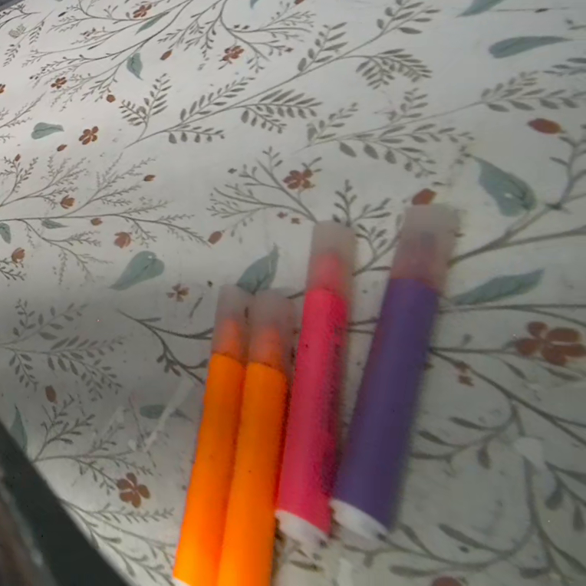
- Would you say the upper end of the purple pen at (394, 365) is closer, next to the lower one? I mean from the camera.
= no
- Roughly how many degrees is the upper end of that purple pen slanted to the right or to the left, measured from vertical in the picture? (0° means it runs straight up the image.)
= right by 12 degrees
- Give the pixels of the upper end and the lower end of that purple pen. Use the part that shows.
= (430, 204) and (356, 535)
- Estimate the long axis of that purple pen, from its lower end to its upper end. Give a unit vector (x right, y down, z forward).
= [0.28, -0.86, 0.41]
